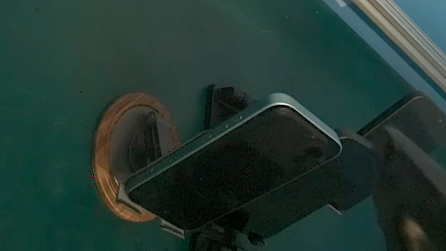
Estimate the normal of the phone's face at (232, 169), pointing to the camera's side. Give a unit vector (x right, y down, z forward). [0.08, 0.80, -0.59]
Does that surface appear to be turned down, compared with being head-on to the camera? Yes.
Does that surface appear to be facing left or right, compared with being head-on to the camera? Right.
